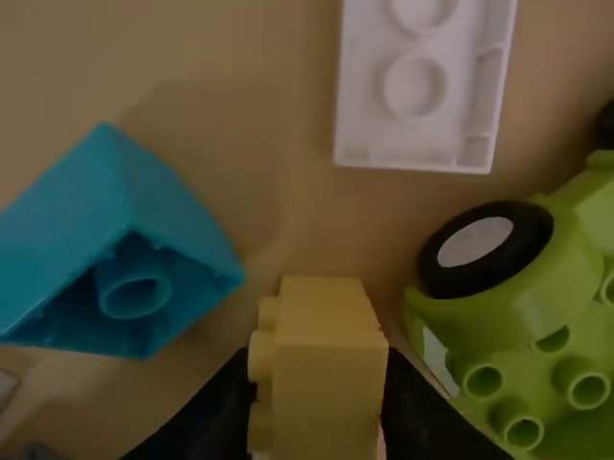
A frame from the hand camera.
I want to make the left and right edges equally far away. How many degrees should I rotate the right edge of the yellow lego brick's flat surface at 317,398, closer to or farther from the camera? turn it closer to the camera by 2°
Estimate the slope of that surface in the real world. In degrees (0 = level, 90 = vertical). 1°
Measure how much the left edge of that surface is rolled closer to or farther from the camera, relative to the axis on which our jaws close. closer by 2°
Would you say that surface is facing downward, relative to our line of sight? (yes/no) yes
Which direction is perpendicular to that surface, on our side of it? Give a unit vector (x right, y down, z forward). [0.01, 0.22, -0.98]
